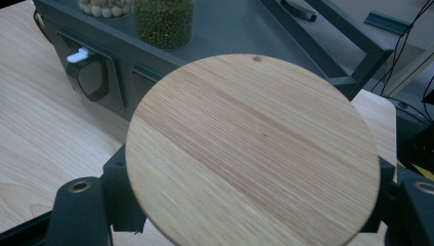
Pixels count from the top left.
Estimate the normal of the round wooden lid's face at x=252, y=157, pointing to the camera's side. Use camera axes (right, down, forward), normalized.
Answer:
(0.01, -0.57, -0.82)
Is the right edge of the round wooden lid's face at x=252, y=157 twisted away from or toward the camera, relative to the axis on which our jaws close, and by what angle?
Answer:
0 degrees.
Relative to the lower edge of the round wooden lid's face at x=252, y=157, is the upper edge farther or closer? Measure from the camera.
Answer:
Farther.
